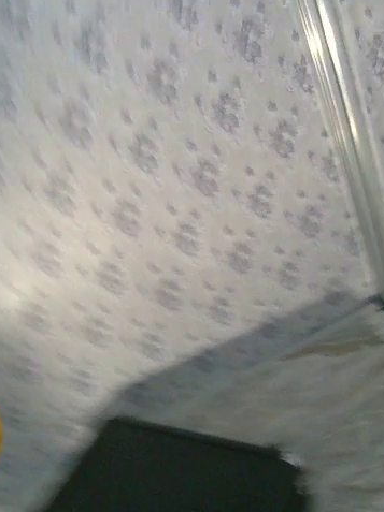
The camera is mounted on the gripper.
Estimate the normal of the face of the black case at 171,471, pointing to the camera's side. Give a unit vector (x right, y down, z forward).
x=-0.39, y=-0.81, z=-0.44
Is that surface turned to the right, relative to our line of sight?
nope
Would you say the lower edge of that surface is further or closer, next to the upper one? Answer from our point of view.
closer
